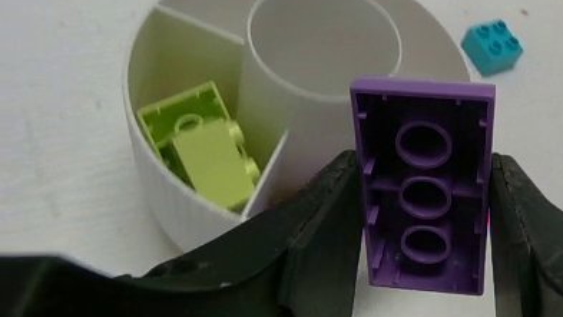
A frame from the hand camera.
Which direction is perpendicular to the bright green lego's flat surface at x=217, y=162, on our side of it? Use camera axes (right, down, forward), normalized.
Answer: x=0.20, y=-0.16, z=-0.97
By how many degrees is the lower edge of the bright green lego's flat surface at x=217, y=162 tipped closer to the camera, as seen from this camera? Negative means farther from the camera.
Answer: 9
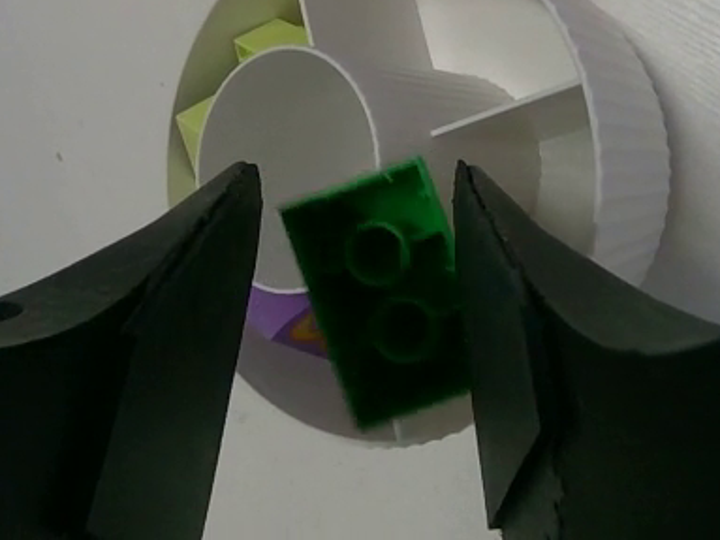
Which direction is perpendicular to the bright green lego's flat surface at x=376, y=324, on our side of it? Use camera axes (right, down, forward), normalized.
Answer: x=-0.05, y=0.12, z=-0.99
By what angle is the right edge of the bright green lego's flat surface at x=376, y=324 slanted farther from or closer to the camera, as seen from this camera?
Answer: 2° closer to the camera
